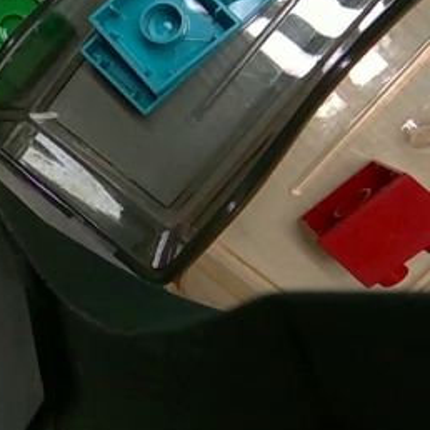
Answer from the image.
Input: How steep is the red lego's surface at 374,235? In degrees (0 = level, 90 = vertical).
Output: 4°.
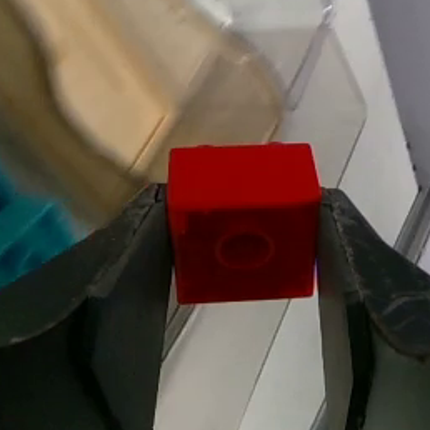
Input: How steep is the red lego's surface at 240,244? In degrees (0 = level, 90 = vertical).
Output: 59°.
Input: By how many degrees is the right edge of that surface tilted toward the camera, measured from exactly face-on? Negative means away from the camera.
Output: -2
